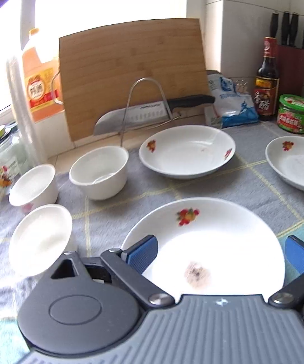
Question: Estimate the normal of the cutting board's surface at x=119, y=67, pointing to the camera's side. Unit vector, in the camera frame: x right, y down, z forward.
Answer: (0.25, 0.27, -0.93)

